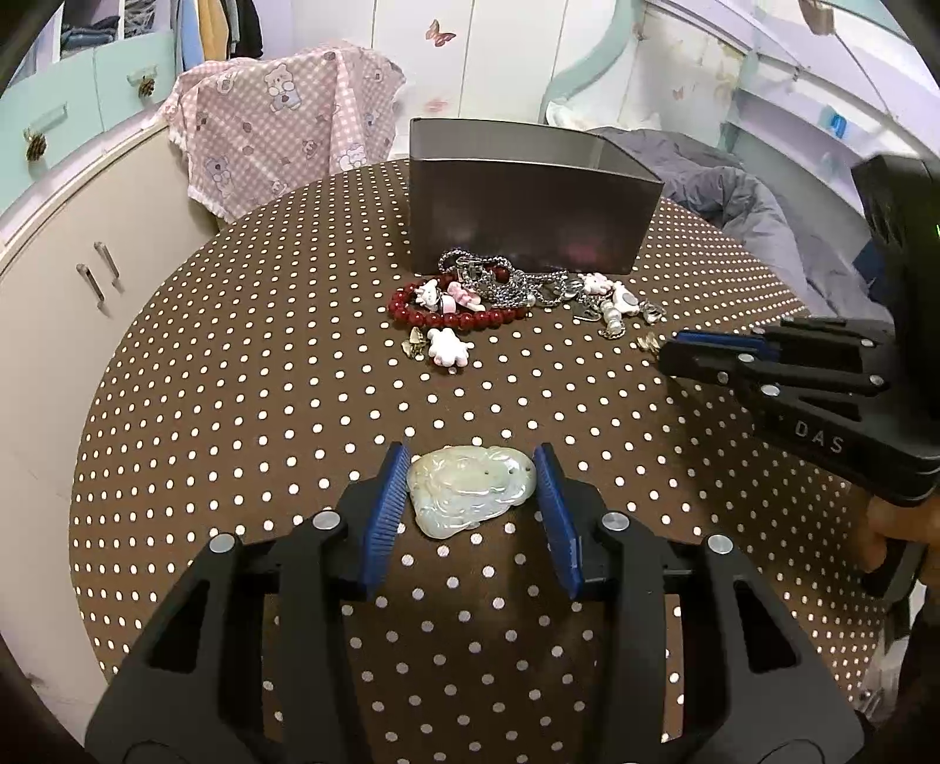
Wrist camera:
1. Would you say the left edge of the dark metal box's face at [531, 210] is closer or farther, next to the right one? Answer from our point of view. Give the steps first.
Normal (right, down, forward): [0.15, 0.81, -0.57]
Result: closer
